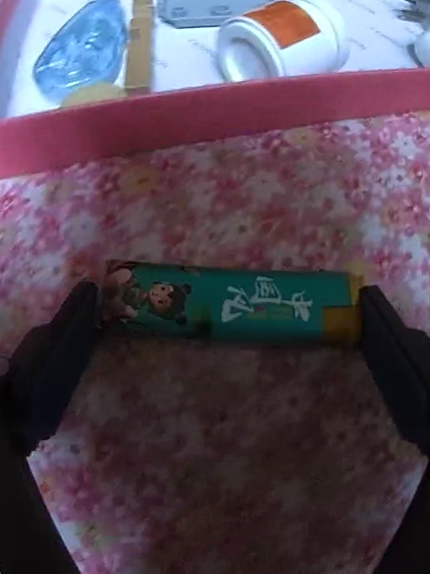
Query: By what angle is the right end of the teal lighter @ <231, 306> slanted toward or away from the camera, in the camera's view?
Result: 0°
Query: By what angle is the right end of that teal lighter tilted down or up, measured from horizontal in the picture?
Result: down by 4°
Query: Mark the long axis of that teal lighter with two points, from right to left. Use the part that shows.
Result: <361, 311> and <101, 291>
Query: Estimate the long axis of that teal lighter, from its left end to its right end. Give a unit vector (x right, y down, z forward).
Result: [1.00, 0.09, -0.04]
